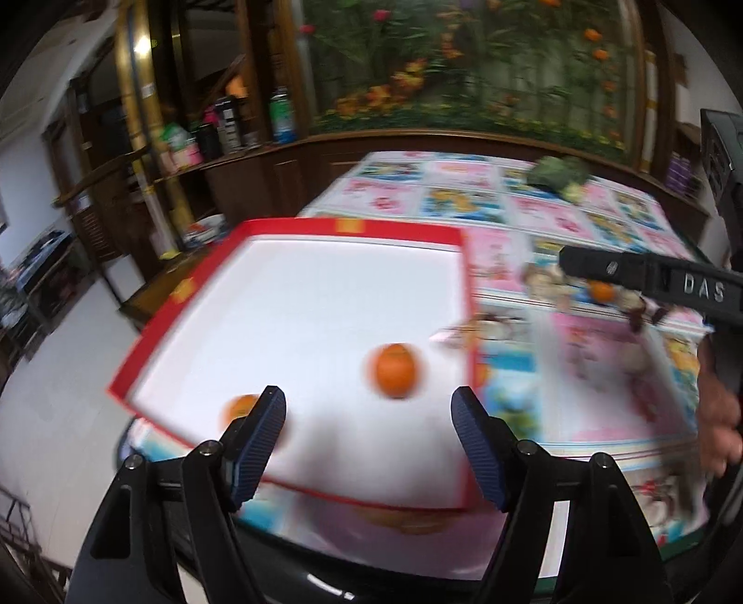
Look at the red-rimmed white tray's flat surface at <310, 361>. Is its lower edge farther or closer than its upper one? closer
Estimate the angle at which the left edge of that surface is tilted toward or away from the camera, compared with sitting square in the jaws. 3° away from the camera
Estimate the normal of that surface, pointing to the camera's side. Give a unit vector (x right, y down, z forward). [-0.04, -0.74, -0.67]
